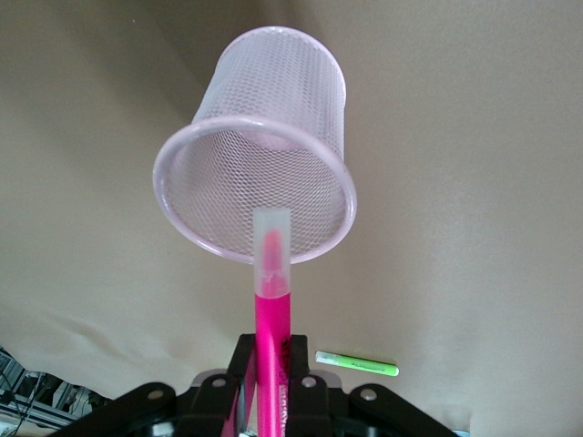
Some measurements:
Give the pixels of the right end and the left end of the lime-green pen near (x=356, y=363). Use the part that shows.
(x=398, y=371) and (x=316, y=355)

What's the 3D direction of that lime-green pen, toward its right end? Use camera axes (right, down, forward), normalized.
[0.97, 0.23, 0.10]

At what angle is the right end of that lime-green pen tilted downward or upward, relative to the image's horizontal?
11° downward.

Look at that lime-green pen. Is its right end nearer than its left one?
No.

